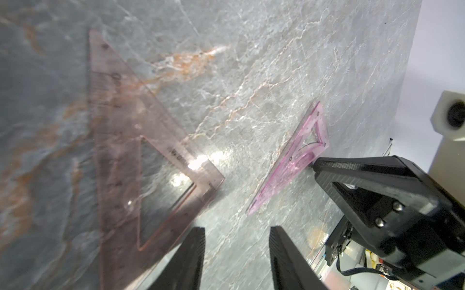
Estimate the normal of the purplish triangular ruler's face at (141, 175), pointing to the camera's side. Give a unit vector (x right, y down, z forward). (0.60, 0.24, -0.76)
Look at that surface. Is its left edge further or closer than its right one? closer
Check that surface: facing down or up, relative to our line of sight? down
